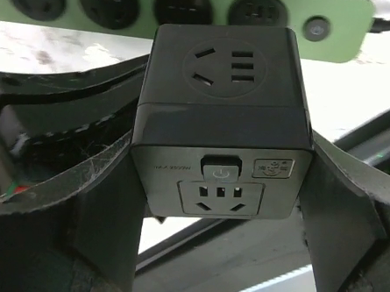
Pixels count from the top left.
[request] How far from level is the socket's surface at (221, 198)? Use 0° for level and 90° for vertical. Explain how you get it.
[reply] Normal (right, down, forward): (-0.07, 0.81, -0.58)
Up: (-0.15, 0.73, -0.67)
Result: 8 degrees
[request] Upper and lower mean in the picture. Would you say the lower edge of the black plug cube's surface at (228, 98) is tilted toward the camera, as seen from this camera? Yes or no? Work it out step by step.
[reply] Normal (right, down, forward): (-0.02, -0.50, -0.87)
Result: Yes
